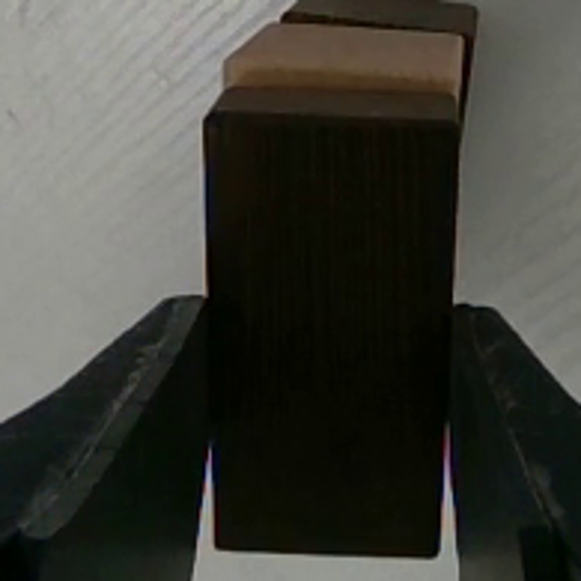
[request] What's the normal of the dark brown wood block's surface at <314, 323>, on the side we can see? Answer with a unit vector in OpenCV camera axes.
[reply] x=-0.09, y=0.38, z=-0.92
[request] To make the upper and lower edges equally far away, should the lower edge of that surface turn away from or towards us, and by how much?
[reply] turn it towards us by 24 degrees
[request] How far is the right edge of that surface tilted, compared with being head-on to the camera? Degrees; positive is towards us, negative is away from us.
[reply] 5
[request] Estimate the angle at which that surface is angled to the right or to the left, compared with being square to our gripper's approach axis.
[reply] to the left by 1 degree
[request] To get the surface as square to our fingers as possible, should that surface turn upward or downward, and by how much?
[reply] turn it downward by 33 degrees
